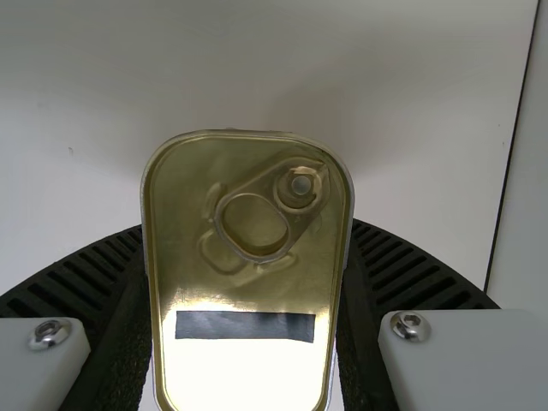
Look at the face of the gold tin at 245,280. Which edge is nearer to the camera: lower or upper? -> the upper edge
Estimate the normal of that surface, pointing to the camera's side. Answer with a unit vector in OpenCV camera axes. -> x=0.02, y=0.18, z=-0.98
